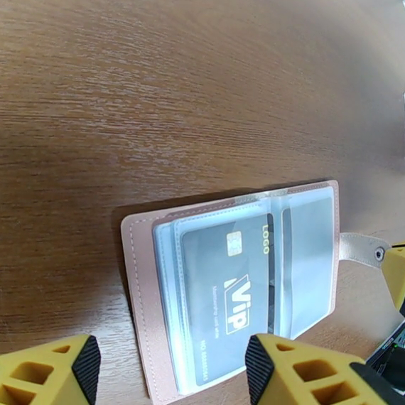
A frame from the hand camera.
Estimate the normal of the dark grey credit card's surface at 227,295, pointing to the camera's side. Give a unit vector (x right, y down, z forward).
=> x=0.52, y=0.03, z=-0.85
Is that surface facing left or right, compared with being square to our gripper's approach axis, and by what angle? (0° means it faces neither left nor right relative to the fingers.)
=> 29 degrees right.
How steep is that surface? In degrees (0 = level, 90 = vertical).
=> 1 degree.
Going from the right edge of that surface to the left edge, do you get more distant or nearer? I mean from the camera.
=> Nearer.
